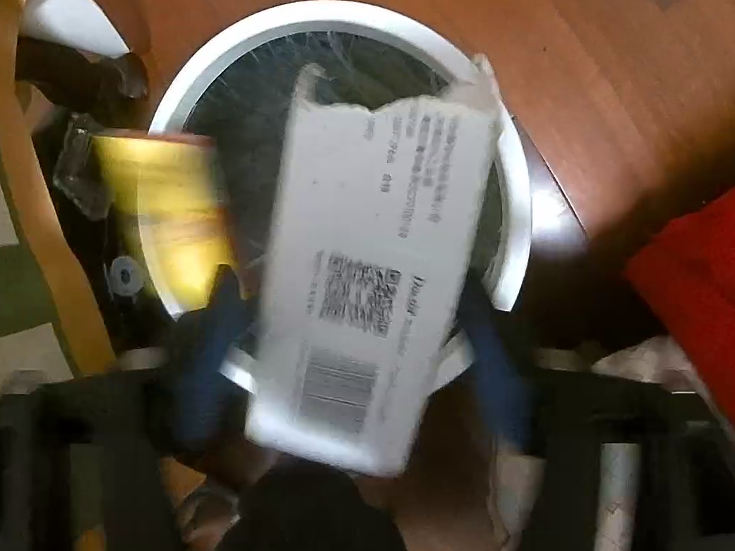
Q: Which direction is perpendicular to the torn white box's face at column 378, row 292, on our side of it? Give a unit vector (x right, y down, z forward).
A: [-0.30, 0.07, -0.95]
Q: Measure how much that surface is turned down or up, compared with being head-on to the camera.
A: 6 deg down.
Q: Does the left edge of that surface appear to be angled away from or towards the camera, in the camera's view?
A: Away.
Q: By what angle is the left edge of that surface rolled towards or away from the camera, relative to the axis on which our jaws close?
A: 20 deg away.
